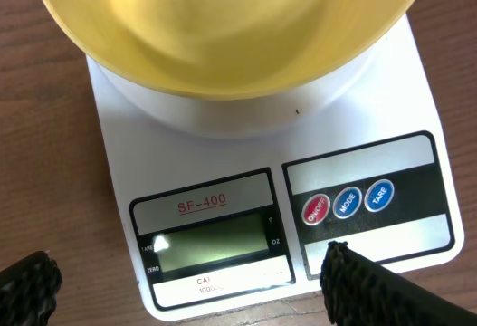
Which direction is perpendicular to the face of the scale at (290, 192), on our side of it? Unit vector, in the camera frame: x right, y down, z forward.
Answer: (0.11, 0.03, -0.99)
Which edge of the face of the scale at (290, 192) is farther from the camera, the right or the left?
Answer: Right
